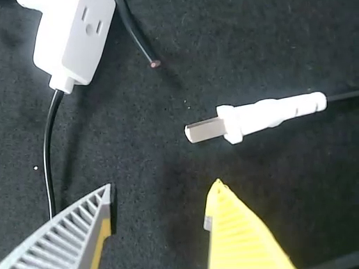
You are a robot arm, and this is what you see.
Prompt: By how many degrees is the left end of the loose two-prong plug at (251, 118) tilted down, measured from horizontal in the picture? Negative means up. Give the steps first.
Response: Ends: left (185, 135); right (327, 98)
Result: 15

